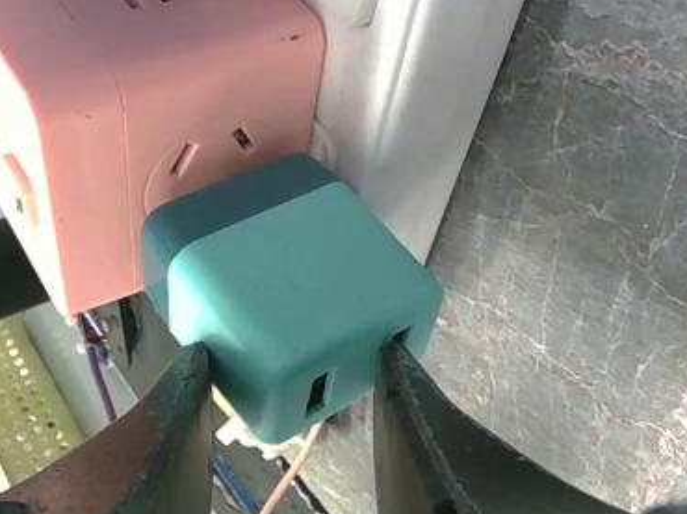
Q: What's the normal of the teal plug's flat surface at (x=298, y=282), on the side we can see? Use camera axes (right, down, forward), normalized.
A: [0.15, -0.62, -0.77]
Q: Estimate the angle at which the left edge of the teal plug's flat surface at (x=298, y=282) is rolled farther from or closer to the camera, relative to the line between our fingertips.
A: 6° closer
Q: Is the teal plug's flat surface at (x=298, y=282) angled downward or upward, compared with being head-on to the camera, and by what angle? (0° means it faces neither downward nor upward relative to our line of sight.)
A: 36° up
